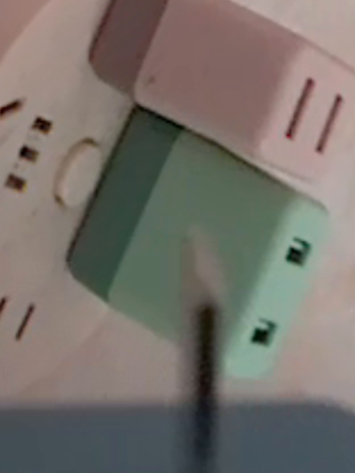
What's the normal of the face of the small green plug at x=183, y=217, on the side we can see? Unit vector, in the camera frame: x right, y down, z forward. (-0.40, -0.06, -0.91)
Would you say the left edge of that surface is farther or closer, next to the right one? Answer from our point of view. farther
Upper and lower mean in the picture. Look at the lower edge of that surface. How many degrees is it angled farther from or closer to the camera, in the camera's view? 5 degrees closer
